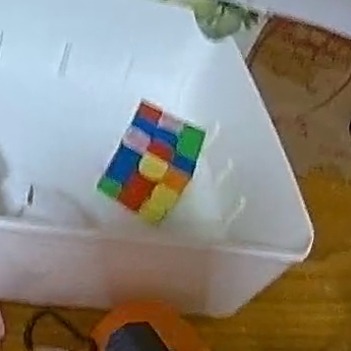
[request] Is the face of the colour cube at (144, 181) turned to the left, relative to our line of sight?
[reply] yep
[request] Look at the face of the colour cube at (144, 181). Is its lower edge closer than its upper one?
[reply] nope
